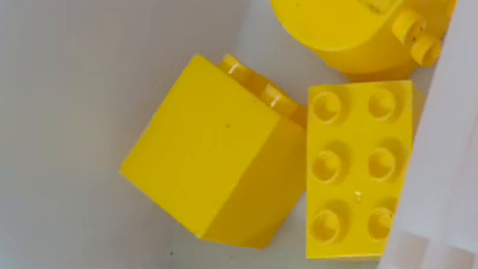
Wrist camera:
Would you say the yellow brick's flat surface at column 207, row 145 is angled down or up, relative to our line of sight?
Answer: Up
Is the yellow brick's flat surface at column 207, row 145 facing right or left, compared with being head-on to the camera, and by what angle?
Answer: 32° left
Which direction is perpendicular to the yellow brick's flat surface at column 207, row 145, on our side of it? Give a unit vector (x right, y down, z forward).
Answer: [-0.49, -0.24, -0.84]
